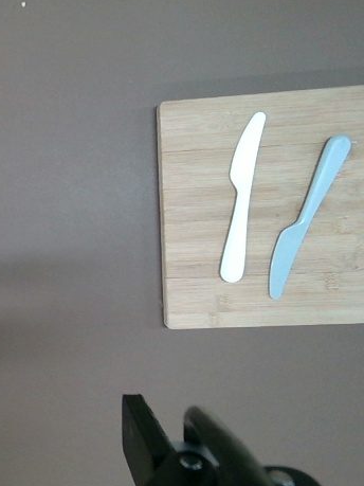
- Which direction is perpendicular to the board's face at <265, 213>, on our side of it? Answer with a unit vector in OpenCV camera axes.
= (0.27, 0.05, -0.96)
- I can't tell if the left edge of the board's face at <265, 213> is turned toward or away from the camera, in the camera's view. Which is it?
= Toward.
